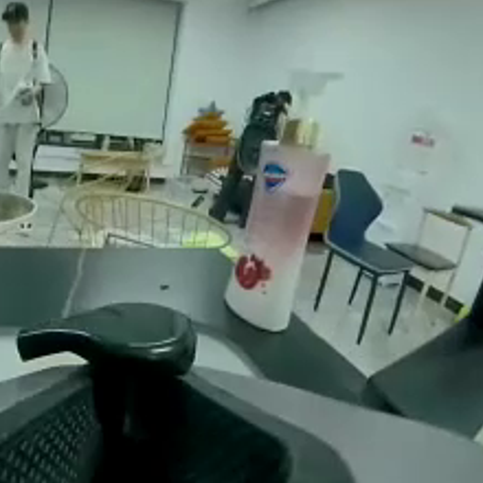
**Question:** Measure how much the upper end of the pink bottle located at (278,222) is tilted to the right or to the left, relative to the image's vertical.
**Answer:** to the right by 13 deg

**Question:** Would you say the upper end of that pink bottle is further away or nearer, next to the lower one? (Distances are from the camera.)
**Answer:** nearer

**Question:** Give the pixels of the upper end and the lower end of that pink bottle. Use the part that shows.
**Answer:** (299,118) and (251,325)

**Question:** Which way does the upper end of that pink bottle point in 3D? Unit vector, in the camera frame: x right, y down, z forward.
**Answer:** (0.20, -0.94, -0.28)

